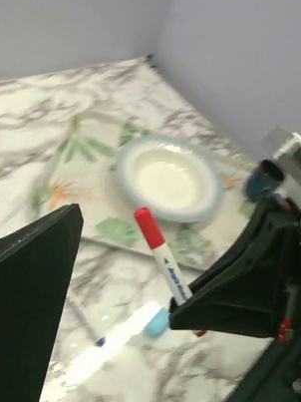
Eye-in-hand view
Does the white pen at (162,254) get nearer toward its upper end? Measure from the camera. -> Yes
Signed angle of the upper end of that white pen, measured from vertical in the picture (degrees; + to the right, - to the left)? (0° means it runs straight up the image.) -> -27
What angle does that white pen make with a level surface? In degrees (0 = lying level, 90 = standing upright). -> 41 degrees
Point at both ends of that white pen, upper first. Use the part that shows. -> (139,209) and (186,301)
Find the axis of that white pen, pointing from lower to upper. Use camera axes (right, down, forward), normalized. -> [-0.41, -0.84, -0.36]
